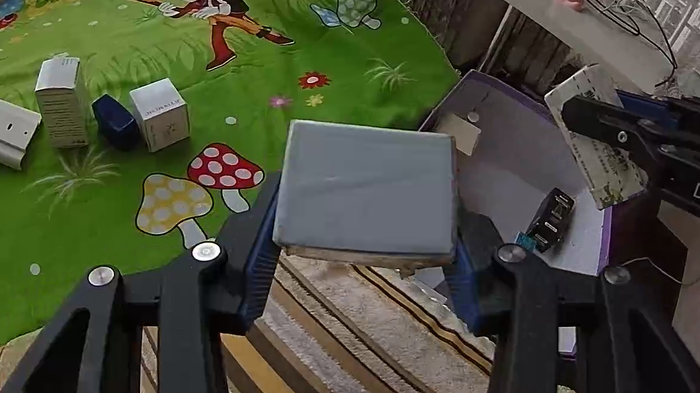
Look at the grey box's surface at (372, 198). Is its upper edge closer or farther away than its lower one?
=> Farther away
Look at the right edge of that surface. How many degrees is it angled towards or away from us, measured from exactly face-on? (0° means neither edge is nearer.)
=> 7° away
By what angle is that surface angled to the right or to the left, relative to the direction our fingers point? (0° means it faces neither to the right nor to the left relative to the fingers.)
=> 5° right
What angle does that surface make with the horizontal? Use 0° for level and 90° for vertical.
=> 25°
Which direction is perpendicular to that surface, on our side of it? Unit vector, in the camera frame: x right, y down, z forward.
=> [0.06, -0.15, -0.99]
